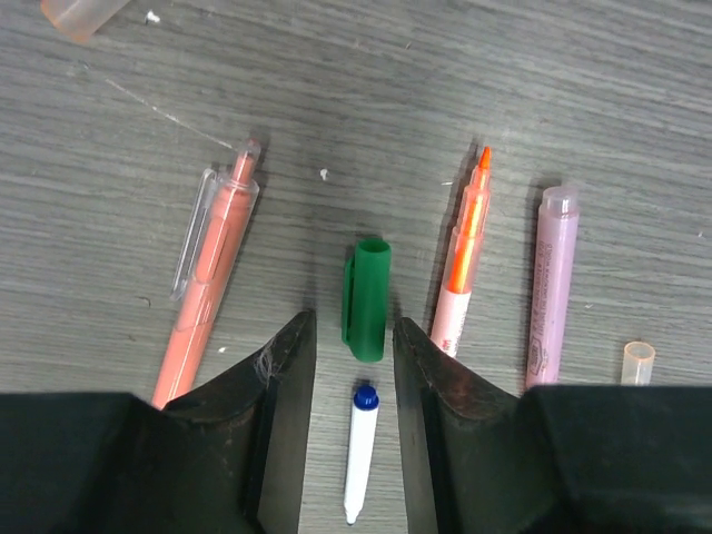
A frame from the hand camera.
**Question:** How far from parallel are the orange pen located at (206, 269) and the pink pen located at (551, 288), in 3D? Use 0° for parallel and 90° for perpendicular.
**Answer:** 30 deg

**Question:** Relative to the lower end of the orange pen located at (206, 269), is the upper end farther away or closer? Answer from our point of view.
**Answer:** closer

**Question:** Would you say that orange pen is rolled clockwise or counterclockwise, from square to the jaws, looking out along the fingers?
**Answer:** clockwise

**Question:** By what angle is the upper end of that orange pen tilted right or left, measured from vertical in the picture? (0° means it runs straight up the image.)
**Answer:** 15 deg right

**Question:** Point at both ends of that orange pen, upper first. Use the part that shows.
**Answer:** (243, 137) and (168, 409)

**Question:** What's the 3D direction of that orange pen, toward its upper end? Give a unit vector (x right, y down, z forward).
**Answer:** [0.37, -0.84, -0.40]

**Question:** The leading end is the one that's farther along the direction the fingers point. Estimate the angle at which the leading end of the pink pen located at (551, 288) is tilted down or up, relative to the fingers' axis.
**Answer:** 70 deg up

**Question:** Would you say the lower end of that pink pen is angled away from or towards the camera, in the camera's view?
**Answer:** away from the camera

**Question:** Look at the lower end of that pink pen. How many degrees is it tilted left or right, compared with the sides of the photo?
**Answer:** 6 deg left

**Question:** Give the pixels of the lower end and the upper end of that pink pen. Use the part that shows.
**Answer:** (540, 390) and (561, 186)

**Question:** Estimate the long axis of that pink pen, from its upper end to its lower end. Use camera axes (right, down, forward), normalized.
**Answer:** [0.14, 0.85, 0.50]

